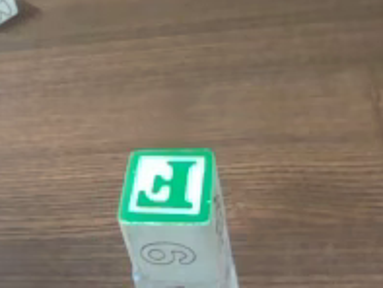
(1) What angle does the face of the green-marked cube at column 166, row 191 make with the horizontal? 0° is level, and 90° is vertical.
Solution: 2°
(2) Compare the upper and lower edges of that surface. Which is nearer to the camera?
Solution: The lower edge
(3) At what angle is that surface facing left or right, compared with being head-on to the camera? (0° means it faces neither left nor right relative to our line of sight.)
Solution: 10° left
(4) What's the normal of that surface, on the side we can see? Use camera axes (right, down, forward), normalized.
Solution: (-0.11, -0.67, -0.74)
